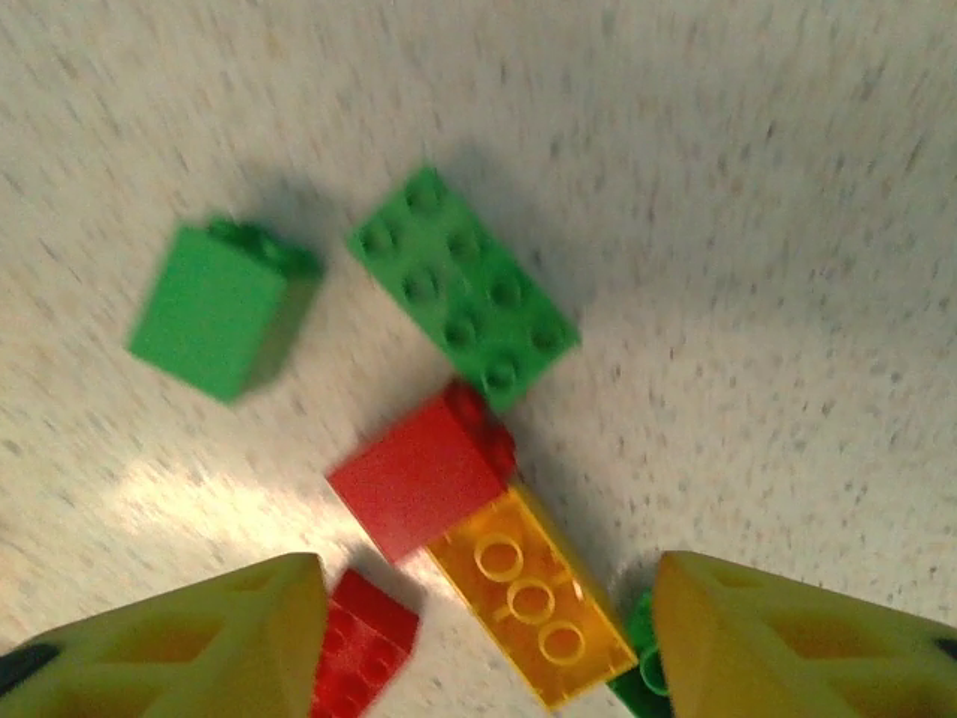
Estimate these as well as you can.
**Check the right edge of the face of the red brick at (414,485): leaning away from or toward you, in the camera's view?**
toward me

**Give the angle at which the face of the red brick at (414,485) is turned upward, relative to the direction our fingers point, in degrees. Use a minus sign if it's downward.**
14

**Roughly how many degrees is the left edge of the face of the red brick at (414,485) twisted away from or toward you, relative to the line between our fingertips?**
4 degrees away from me

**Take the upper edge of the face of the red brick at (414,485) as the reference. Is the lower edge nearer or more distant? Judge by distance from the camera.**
more distant

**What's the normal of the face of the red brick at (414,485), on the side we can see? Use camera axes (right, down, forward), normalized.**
(-0.08, 0.19, -0.98)

